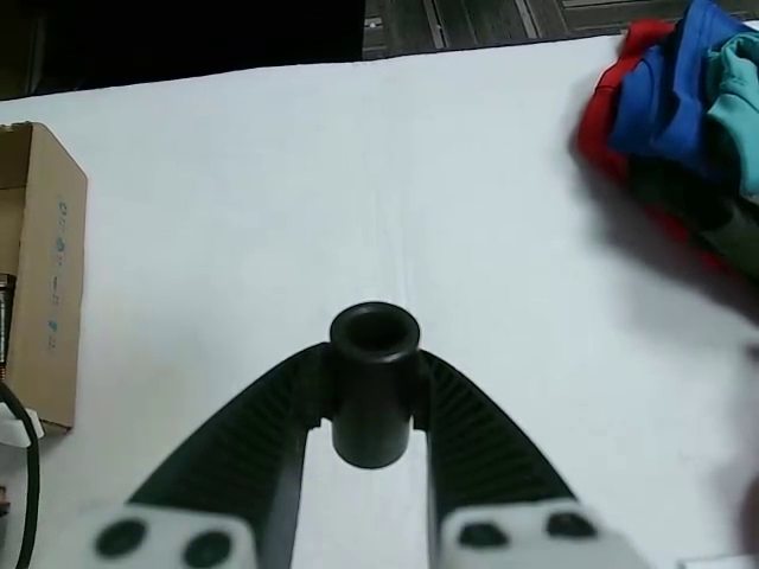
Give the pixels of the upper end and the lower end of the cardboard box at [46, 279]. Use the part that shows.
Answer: [48, 124] and [45, 434]
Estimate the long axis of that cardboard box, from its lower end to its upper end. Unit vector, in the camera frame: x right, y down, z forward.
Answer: (-0.22, -0.90, 0.38)
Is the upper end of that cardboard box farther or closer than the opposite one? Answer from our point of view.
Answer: farther
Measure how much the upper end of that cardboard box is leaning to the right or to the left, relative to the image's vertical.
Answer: right by 1 degree
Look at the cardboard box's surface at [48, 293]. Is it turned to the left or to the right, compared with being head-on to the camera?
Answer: right
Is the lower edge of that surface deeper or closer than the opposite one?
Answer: closer
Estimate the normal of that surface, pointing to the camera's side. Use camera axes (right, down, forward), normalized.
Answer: (0.99, -0.14, 0.05)
